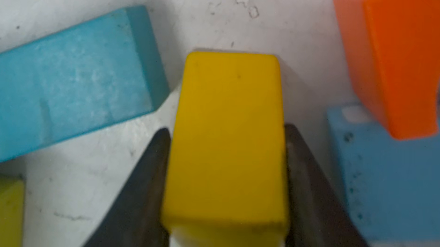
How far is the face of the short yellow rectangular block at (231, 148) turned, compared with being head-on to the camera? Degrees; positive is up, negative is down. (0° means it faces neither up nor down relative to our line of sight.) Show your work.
Normal (right, down, forward): [-0.04, -0.34, -0.94]
Result: 16
